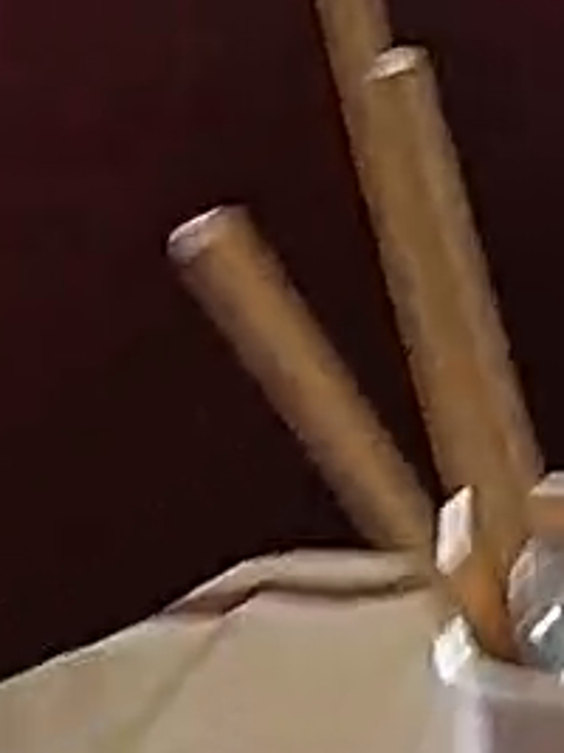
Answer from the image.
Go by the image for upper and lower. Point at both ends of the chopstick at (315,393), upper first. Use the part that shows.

(201,216) and (434,568)

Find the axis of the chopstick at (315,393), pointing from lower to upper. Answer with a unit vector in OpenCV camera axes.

[-0.50, -0.74, -0.46]

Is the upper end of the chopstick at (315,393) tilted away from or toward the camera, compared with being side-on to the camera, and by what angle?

toward the camera by 29 deg

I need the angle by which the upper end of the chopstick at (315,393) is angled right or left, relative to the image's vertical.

left by 34 deg

